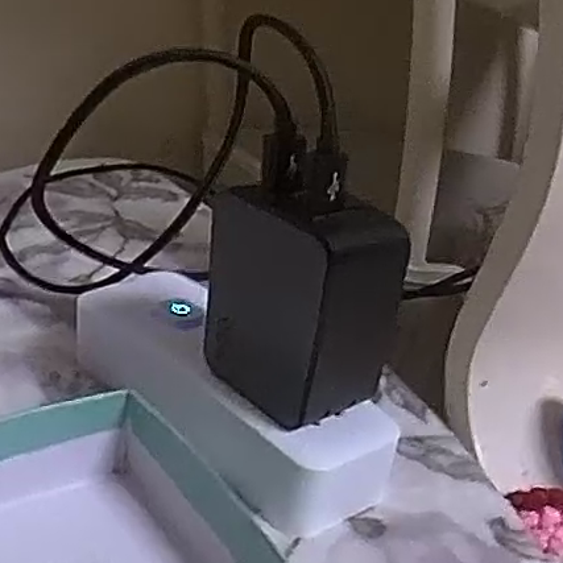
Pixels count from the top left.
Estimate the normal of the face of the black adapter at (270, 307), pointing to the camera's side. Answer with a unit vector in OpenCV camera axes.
(-0.64, 0.25, -0.72)

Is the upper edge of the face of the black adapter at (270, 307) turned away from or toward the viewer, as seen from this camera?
toward the viewer

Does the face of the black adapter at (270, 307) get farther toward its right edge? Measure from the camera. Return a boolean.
false

